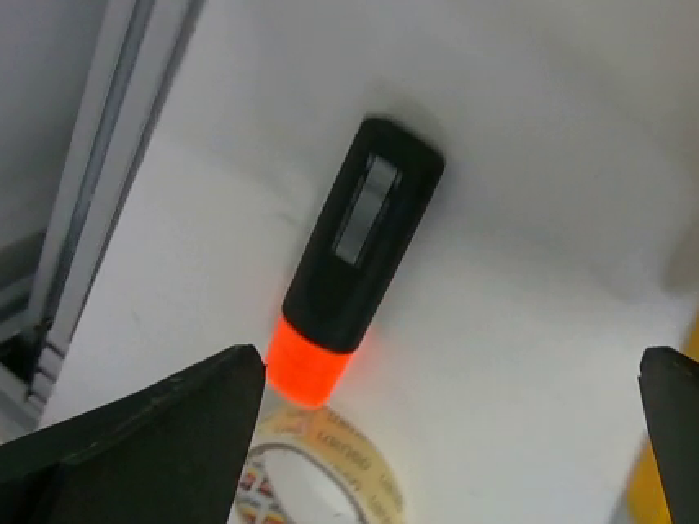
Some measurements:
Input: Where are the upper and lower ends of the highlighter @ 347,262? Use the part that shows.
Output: 408,129 and 285,398
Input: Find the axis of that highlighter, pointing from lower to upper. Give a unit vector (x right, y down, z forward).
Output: (0.32, -0.71, -0.63)
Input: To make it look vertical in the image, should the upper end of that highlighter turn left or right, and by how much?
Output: turn it 25 degrees left
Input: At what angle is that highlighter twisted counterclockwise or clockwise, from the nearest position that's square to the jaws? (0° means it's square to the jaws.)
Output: 27 degrees clockwise
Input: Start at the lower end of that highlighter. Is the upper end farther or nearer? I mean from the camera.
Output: nearer
